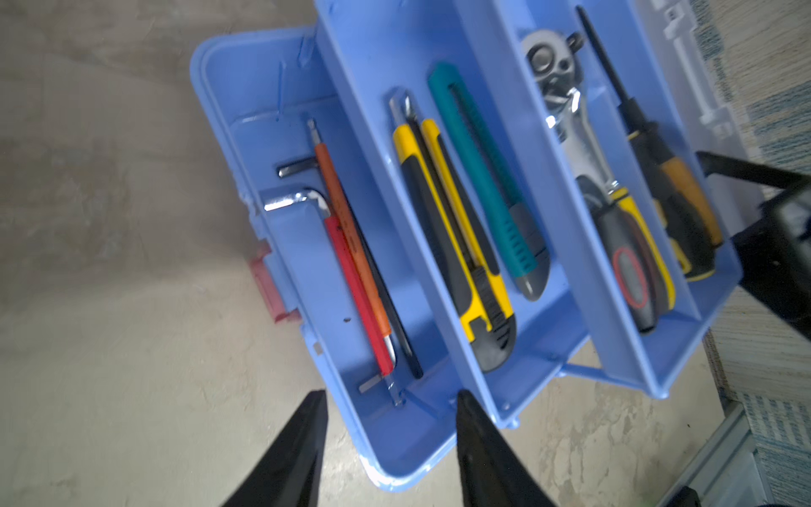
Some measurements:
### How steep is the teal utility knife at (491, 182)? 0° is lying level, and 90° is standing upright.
2 deg

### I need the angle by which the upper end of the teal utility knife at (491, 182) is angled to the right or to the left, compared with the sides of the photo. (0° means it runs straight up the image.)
26 deg to the left

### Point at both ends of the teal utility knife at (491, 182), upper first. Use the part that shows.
(436, 66) and (546, 296)

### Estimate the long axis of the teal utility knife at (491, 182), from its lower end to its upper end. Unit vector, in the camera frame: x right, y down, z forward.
x=-0.46, y=-0.89, z=-0.05

